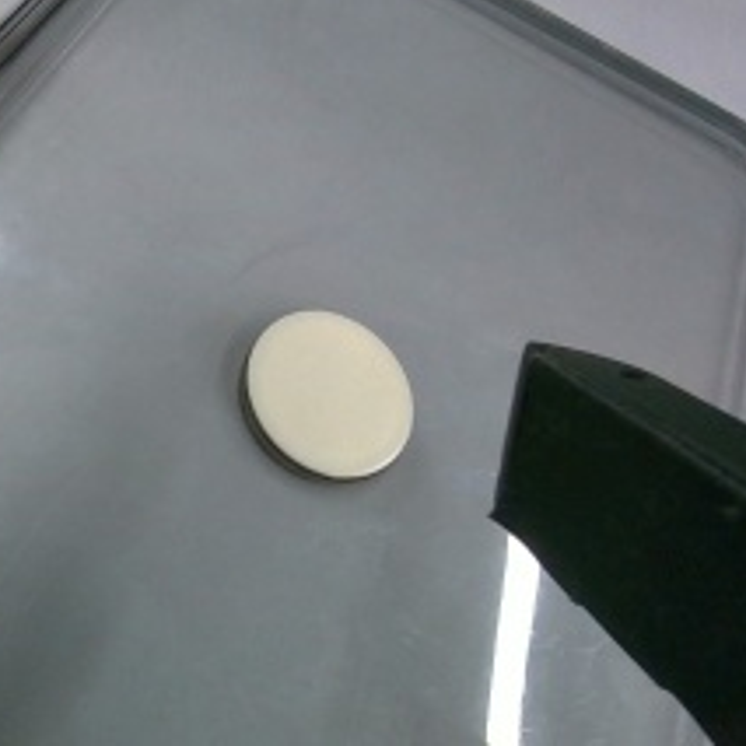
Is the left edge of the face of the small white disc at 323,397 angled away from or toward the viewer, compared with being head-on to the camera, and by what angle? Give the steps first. Normal (right, down, forward): (0.51, -0.38, -0.78)
Result: 30° toward the viewer
